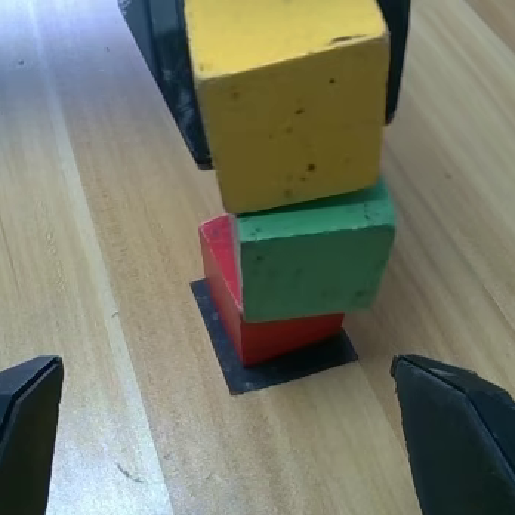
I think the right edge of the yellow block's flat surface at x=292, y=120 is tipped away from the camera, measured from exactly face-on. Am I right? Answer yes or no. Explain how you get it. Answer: Normal (right, down, forward): [0.12, 0.70, -0.71]
Result: Yes
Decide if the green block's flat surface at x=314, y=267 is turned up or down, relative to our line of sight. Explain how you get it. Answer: Normal (right, down, forward): [0.10, 0.75, -0.65]
Result: Down
